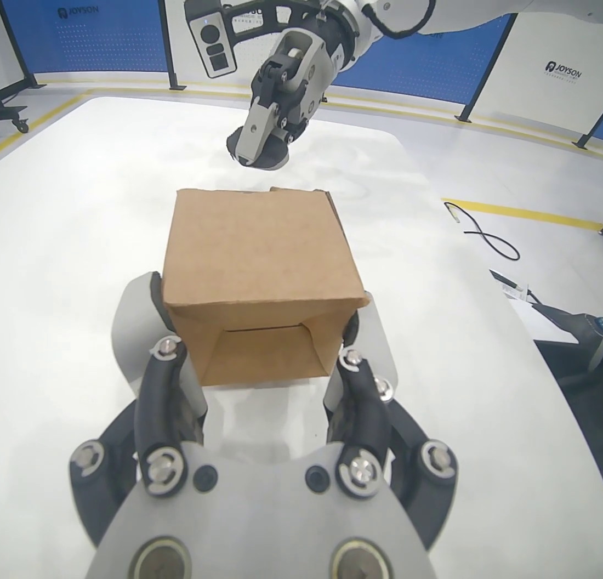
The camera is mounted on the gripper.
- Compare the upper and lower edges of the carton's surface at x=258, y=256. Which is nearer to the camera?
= Lower.
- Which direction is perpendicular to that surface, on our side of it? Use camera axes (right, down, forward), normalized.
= x=0.15, y=-0.63, z=-0.76
